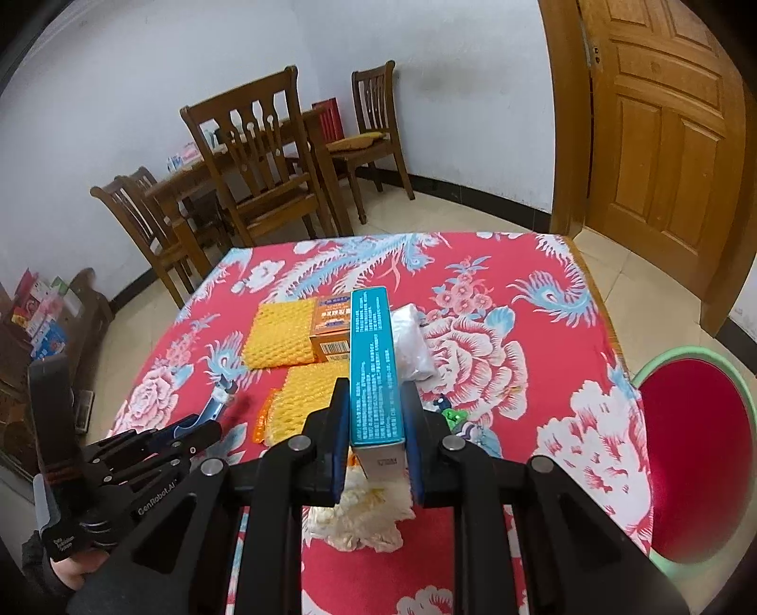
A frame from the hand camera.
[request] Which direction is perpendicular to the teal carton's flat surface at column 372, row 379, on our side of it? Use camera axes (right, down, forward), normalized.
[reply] (-0.18, -0.73, -0.66)
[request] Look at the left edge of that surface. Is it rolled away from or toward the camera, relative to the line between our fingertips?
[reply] Away from the camera
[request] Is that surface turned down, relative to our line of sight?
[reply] No
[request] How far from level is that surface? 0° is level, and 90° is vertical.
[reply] 2°
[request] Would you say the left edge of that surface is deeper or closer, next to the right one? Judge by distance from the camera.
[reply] Deeper
